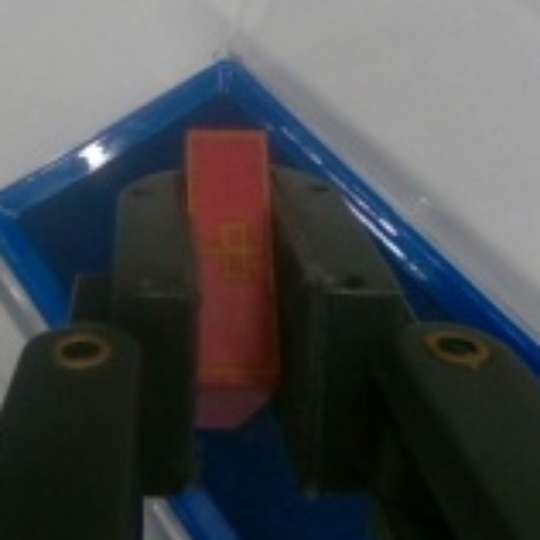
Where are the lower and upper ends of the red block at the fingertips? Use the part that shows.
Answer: (251,425) and (224,129)
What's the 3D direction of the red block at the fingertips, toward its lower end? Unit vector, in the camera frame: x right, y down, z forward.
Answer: (0.10, 0.94, -0.33)
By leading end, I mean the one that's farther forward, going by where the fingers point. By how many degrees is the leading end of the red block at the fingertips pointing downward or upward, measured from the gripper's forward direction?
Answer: 46° up.
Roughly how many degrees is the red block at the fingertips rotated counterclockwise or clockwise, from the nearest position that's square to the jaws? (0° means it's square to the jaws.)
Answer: 3° CCW.
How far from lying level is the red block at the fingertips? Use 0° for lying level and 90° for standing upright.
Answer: 6°.
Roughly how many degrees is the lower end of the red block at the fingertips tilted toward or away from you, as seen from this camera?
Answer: 20° toward.
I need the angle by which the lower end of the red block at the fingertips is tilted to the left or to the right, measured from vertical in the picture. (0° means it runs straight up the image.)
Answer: 5° right.
